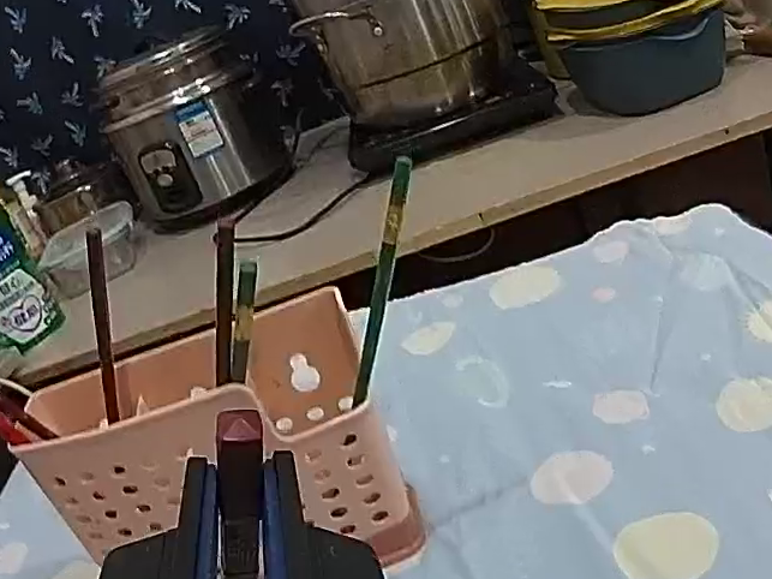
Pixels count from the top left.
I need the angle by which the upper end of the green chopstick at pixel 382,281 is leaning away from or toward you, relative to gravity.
2° away
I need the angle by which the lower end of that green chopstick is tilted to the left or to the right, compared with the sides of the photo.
11° left
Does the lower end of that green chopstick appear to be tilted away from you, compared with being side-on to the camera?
yes
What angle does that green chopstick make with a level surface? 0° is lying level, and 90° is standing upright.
60°
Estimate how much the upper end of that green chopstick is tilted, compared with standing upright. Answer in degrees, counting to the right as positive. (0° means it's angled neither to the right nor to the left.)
30
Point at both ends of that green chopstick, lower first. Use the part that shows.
357,408 and 405,155
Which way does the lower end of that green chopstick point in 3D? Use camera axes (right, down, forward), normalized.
x=-0.18, y=0.93, z=0.32
